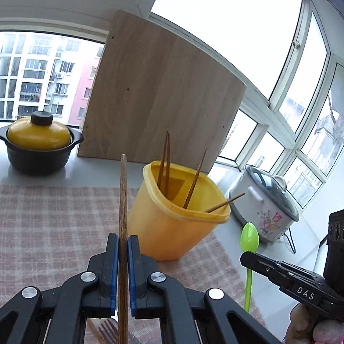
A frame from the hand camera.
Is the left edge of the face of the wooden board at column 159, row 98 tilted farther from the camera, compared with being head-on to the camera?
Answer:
no
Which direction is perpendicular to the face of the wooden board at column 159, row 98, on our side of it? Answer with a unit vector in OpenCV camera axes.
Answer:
x=0.53, y=0.51, z=-0.67
